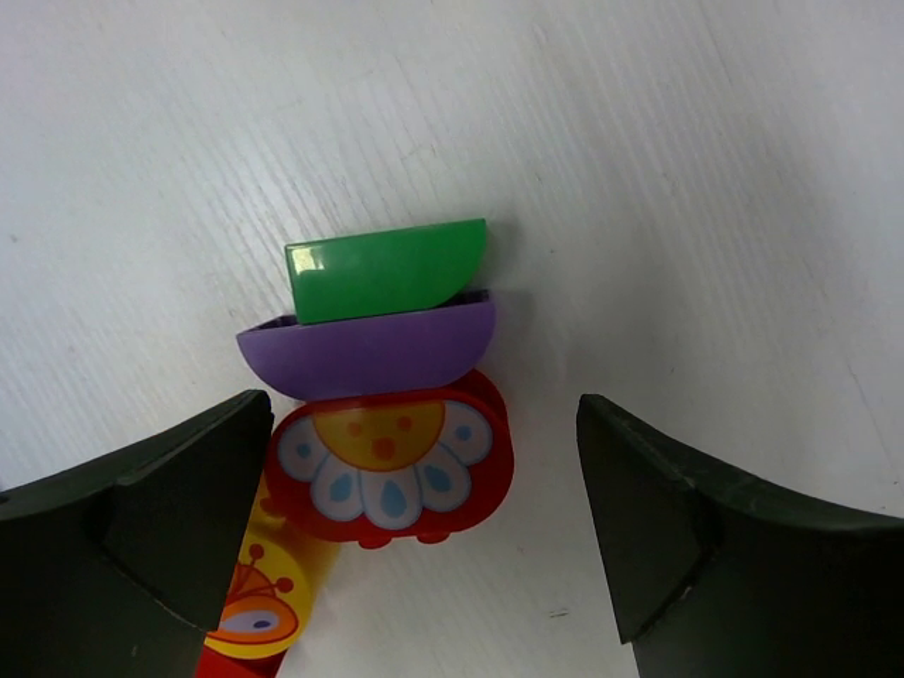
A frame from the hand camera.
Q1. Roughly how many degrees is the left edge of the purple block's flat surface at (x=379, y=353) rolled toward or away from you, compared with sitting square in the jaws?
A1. 3° away

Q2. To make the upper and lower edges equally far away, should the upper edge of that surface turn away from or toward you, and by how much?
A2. turn it 13° away from me

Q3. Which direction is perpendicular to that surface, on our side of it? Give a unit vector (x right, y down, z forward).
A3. [-0.04, 0.20, -0.98]

